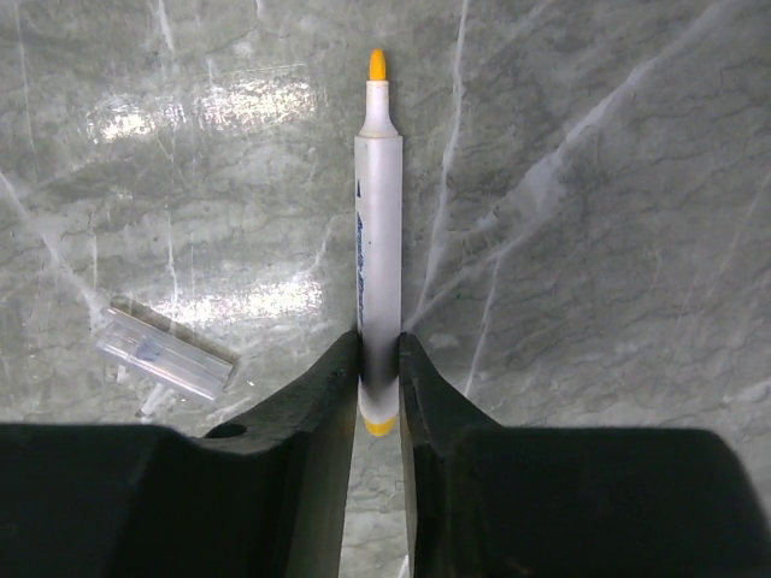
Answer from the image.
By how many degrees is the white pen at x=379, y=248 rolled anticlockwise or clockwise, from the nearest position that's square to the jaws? Clockwise by 1 deg.
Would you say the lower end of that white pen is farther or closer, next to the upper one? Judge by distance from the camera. Farther.
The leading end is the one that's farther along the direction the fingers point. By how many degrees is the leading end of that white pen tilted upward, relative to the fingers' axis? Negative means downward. 59
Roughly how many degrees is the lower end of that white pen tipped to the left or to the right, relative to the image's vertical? 0 deg.
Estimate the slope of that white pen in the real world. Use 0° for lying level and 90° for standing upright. 4 deg.
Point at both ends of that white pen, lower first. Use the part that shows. x=380, y=435 and x=378, y=50
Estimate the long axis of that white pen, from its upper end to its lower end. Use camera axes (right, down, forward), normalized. [0.00, 0.94, 0.33]
